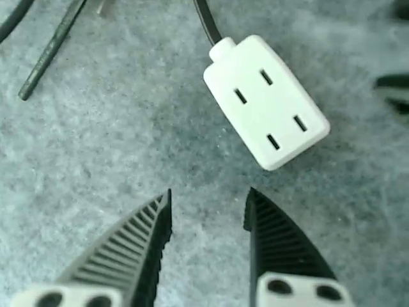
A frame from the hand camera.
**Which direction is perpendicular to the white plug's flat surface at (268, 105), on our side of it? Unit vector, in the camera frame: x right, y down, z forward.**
x=-0.20, y=0.00, z=-0.98

